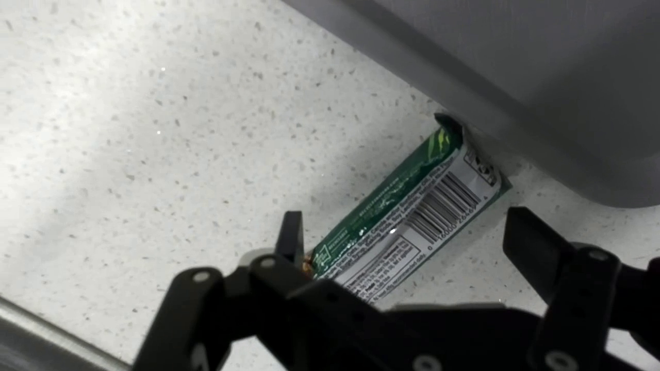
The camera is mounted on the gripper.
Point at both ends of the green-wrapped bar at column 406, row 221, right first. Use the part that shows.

column 488, row 146 and column 327, row 293

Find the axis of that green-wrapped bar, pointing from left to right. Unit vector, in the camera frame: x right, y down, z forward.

[0.68, -0.69, -0.25]

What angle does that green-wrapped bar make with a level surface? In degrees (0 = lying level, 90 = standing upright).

1°.

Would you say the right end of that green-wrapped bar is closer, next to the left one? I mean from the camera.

Yes.

